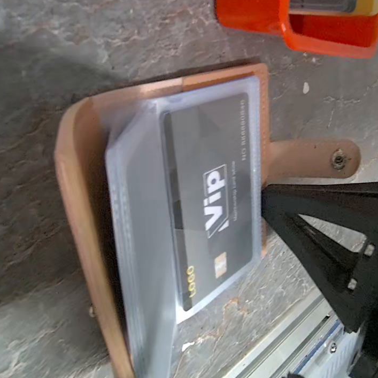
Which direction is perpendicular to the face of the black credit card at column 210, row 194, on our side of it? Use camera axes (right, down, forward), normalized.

[0.71, 0.19, -0.68]

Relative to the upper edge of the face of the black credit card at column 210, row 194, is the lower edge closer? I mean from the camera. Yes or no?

No.

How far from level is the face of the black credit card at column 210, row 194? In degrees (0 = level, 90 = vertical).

1 degree.

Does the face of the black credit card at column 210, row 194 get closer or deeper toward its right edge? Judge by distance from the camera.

Deeper.

